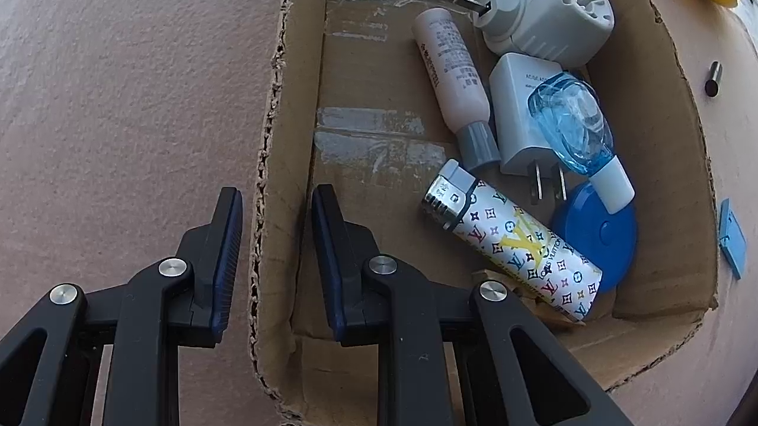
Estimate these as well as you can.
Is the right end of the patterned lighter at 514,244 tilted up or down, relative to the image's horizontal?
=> Down.
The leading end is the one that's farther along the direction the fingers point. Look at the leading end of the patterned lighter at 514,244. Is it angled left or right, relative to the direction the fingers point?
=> Left.
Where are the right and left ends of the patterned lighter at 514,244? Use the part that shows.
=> 590,308 and 434,179
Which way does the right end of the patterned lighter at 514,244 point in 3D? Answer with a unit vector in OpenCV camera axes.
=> (0.75, 0.65, -0.14)
